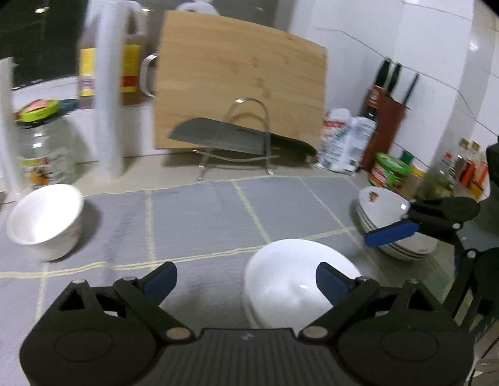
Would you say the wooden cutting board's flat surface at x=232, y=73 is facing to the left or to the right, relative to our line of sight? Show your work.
Normal (right, down, forward): [0.44, 0.28, -0.85]
Result: right
